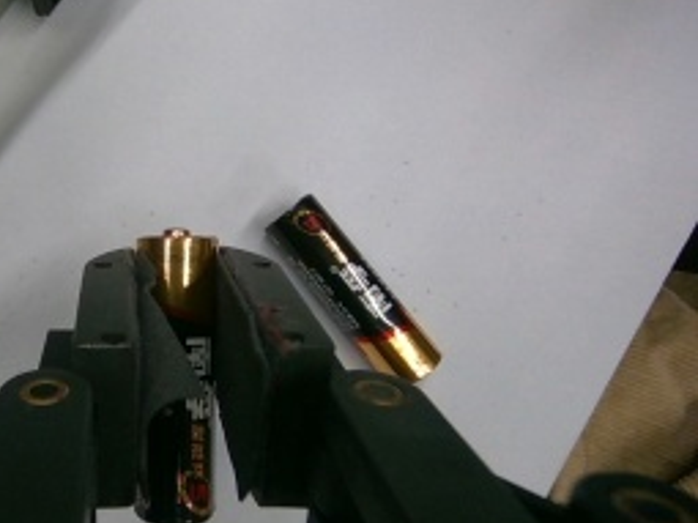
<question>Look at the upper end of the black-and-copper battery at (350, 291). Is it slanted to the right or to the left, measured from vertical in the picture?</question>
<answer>Left</answer>
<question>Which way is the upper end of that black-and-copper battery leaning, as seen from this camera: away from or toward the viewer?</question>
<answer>Toward</answer>
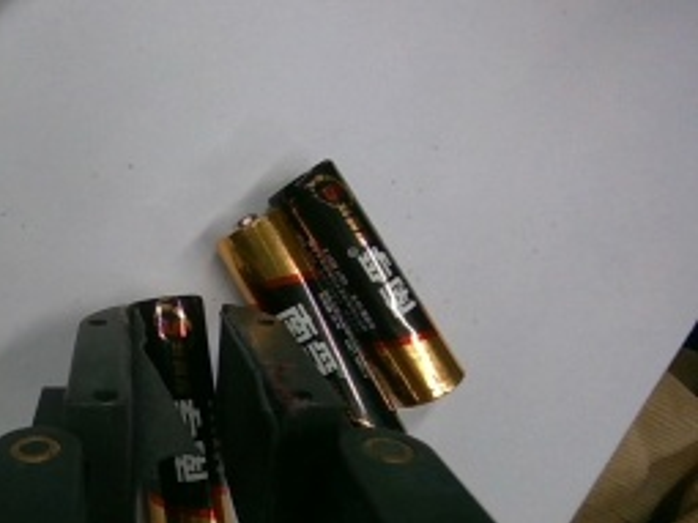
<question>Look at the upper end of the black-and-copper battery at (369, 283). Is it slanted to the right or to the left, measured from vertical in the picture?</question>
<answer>Left</answer>
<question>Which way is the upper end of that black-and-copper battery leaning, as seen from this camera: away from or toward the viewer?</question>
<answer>Toward</answer>
